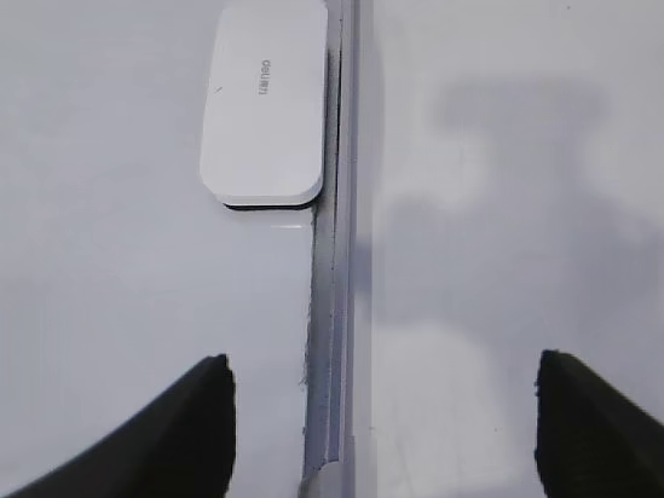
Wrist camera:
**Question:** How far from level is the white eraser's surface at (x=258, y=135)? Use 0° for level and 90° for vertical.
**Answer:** 5°

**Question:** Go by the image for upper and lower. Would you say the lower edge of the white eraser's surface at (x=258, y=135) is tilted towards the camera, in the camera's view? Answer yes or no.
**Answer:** Yes

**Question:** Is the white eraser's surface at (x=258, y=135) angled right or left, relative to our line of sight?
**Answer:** Left

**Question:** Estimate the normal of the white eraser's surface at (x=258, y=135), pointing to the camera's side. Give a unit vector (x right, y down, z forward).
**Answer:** (-0.11, -0.36, -0.93)

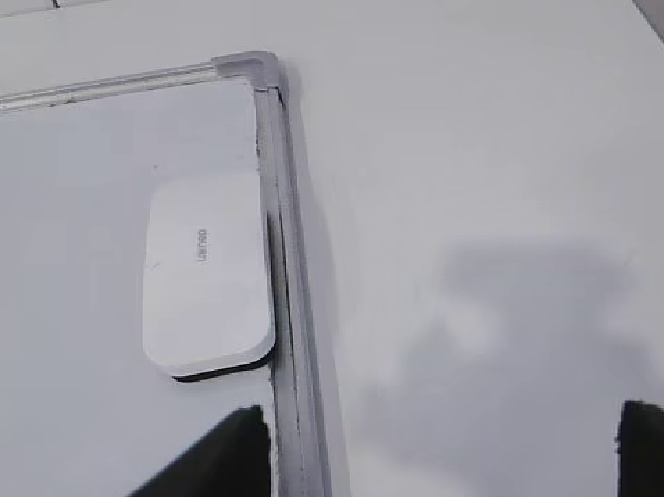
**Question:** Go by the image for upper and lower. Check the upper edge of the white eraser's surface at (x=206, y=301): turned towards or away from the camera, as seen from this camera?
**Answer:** Away from the camera

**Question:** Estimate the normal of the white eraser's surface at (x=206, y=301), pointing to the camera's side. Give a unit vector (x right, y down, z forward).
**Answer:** (-0.17, -0.60, -0.78)

